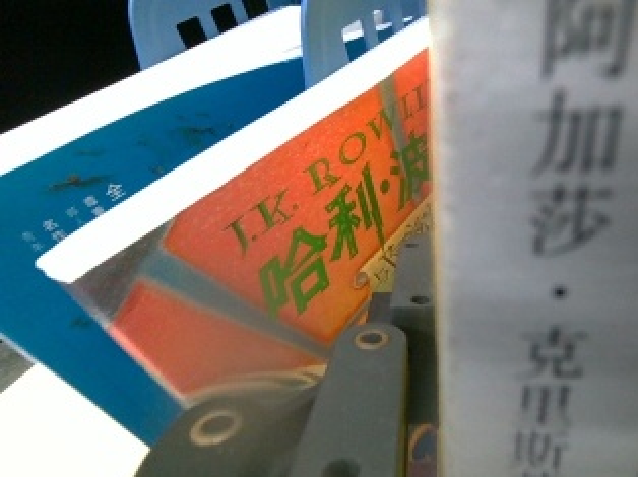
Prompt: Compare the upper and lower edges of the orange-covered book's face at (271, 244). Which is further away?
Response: lower

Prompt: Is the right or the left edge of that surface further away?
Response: right

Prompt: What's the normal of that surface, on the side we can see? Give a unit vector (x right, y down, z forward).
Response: [0.63, 0.28, -0.73]

